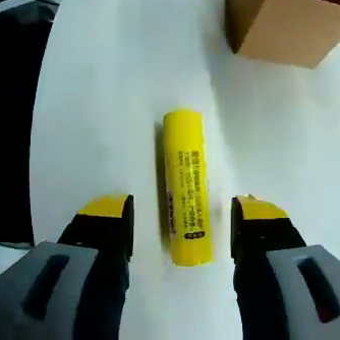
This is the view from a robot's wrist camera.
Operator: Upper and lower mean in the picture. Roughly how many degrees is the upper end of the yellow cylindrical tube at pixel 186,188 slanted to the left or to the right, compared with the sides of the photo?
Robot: 5° left
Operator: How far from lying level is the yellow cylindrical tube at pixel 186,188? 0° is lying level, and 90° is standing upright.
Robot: 3°
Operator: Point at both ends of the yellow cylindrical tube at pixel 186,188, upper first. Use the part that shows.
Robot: 179,110 and 193,265
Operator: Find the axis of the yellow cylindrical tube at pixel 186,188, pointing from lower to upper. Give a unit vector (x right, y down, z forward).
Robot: x=-0.07, y=-1.00, z=0.07
